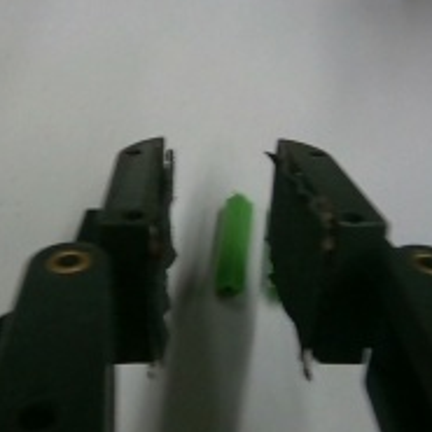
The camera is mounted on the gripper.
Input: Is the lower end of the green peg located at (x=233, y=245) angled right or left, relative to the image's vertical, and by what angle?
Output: 5 degrees left.
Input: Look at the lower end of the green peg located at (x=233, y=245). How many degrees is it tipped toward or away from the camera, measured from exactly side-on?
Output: 27 degrees toward the camera.
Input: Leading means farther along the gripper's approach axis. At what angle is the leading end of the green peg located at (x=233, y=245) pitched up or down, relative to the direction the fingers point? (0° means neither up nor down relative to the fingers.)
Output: 38 degrees up.
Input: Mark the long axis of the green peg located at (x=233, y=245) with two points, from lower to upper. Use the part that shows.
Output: (x=228, y=298) and (x=237, y=194)
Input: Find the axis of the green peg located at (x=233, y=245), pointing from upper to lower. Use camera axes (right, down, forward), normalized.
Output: x=-0.10, y=0.87, z=-0.49
